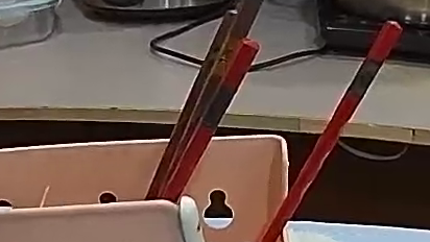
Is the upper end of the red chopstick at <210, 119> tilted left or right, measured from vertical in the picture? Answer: right
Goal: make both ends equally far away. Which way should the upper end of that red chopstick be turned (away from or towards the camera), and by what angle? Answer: turn it 28 degrees away from the camera
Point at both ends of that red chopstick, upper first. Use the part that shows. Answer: <252, 40> and <169, 200>
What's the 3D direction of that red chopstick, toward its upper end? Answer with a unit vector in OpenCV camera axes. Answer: (0.41, -0.79, -0.45)
